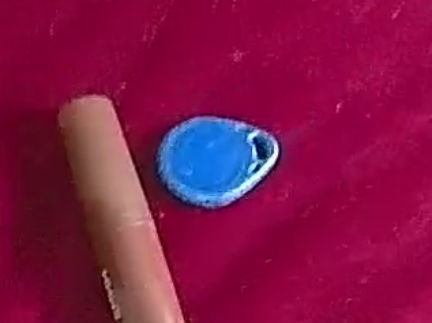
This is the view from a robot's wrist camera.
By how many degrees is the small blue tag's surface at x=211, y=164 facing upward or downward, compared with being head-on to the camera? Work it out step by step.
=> Normal (right, down, forward): (0.05, -0.44, -0.89)
Result: 26 degrees upward.
